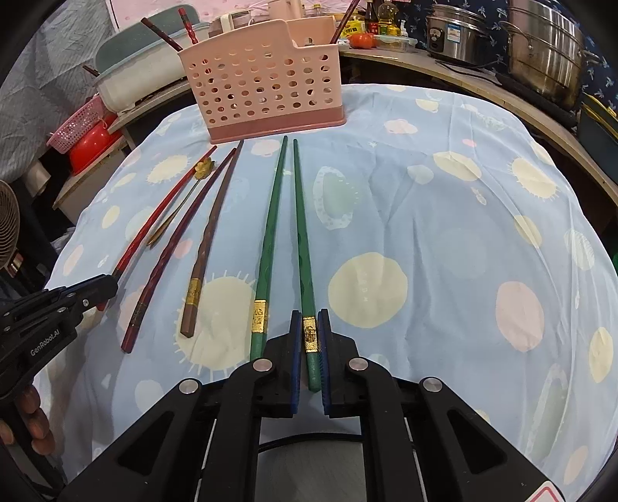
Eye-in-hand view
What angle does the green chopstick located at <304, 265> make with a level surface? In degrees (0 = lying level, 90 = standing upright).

2 degrees

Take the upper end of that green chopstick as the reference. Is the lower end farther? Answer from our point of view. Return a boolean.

false

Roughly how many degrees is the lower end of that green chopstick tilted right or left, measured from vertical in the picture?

4 degrees right

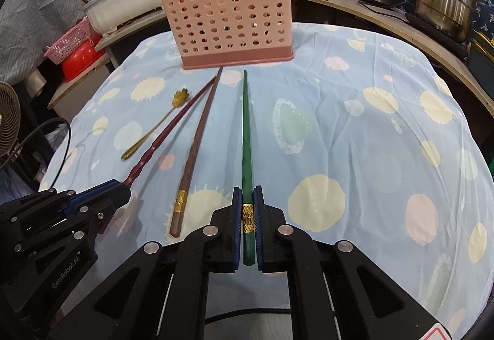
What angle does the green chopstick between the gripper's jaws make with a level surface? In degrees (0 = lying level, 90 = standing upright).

12 degrees

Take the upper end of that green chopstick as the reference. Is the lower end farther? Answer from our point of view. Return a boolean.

false

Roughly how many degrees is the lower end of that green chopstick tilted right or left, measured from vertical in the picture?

1 degree right

